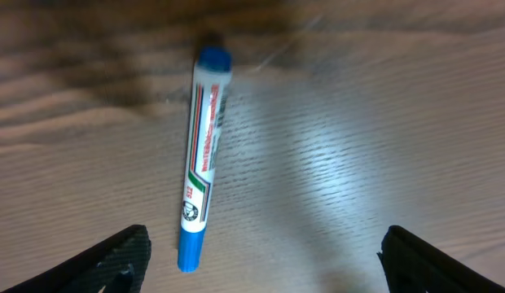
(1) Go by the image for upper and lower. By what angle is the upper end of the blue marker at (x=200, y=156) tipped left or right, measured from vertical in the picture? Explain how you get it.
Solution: Ends: upper (x=213, y=46); lower (x=188, y=272)
Result: 6° right
